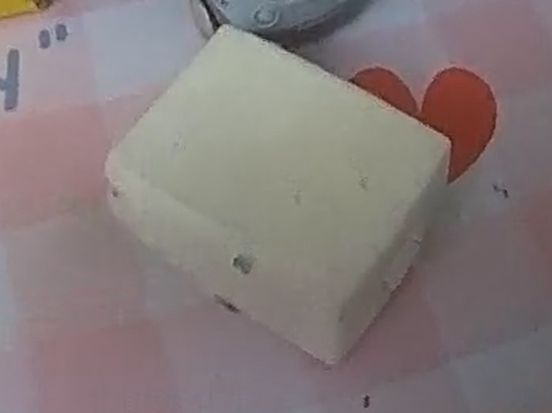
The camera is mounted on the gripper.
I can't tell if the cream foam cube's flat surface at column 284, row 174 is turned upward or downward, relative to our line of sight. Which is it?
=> Up
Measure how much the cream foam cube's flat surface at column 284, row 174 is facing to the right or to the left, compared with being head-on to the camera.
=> 1 degree left
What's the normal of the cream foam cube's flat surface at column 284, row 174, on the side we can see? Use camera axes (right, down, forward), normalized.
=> [-0.02, -0.46, -0.89]
